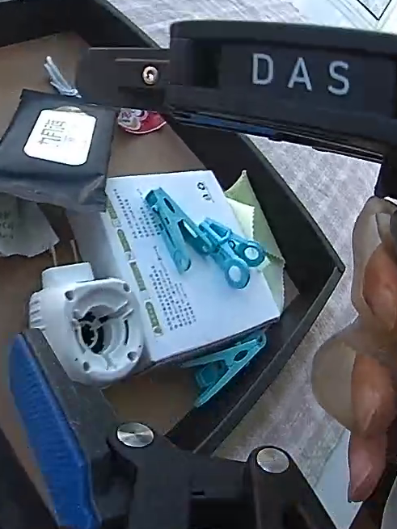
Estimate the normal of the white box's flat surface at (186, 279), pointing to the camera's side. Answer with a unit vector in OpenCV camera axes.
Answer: [0.56, -0.47, -0.68]
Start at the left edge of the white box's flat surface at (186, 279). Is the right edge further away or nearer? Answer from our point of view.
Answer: further away
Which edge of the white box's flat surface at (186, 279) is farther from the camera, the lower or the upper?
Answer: the upper edge
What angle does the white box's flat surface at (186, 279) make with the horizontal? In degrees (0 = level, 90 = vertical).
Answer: 1°
